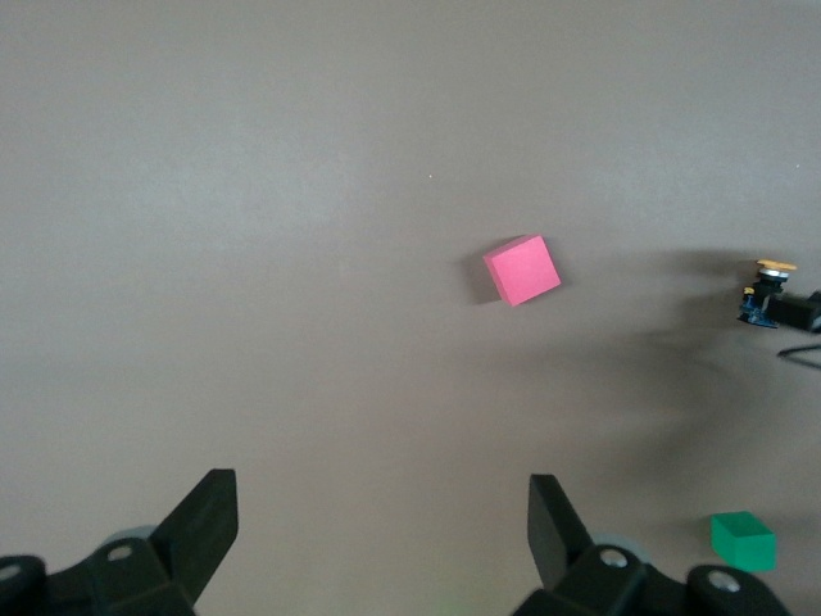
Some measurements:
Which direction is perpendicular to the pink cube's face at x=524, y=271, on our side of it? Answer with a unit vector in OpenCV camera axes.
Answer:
[0.00, 0.15, -0.99]
